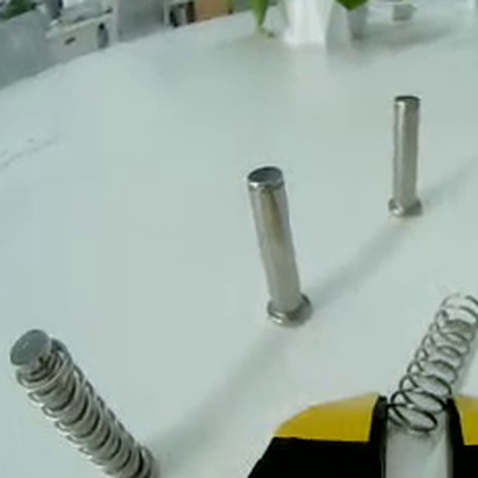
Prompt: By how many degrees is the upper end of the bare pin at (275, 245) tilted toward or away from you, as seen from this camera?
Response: 38 deg toward me

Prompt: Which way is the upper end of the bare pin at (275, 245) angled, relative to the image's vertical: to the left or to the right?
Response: to the left

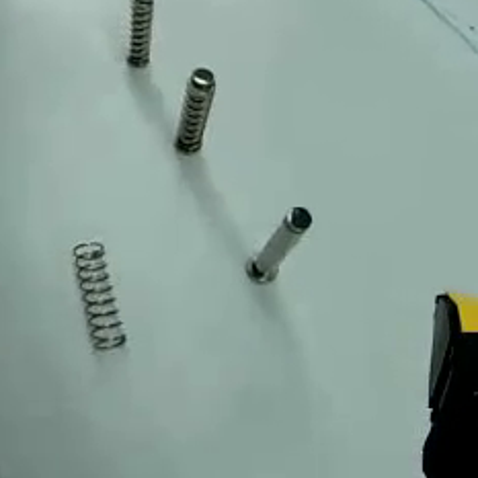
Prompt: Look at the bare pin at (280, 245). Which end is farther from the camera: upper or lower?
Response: the lower end

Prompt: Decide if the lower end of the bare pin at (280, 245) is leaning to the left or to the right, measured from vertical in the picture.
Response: to the left

